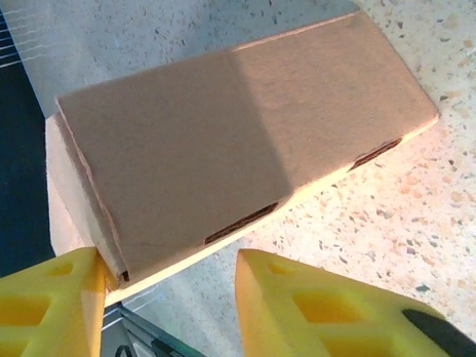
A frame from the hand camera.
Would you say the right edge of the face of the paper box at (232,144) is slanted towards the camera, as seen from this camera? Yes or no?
No

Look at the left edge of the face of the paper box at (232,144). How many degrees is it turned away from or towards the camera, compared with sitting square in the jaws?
Towards the camera by 15 deg

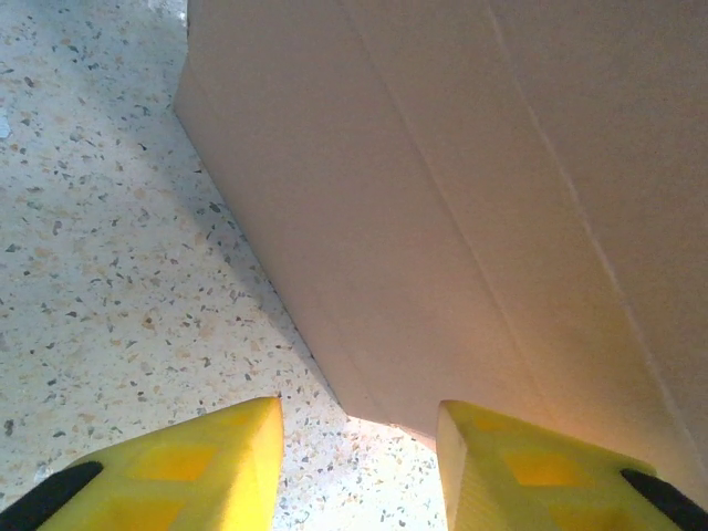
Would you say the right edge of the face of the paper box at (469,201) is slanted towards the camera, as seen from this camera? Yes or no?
Yes

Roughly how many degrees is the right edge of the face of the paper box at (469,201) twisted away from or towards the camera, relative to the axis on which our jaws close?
Towards the camera by 51 deg

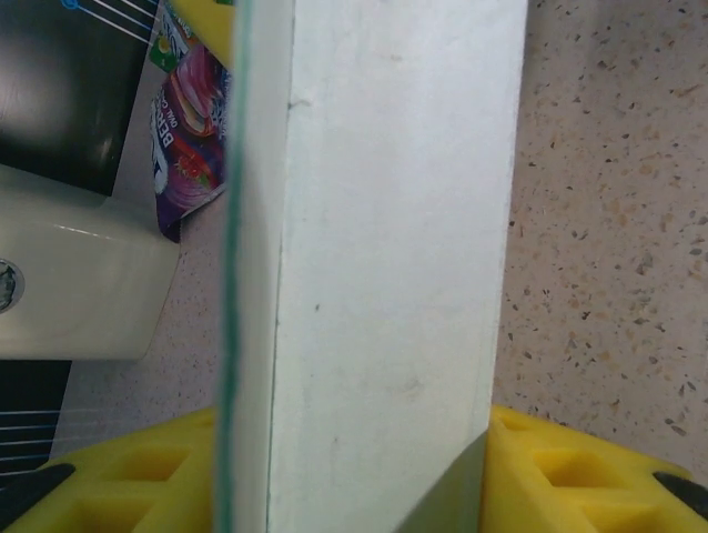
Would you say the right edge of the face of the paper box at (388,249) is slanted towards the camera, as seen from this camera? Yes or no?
No

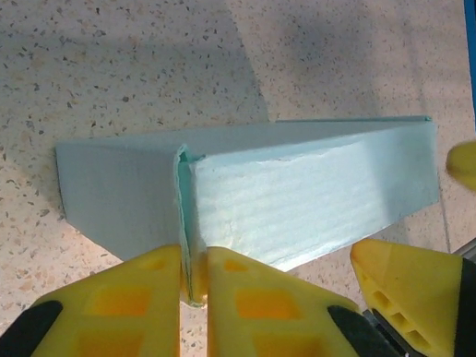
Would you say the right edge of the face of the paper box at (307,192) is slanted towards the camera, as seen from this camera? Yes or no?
No

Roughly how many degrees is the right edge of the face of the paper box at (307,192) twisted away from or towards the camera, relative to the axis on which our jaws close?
Away from the camera by 35 deg

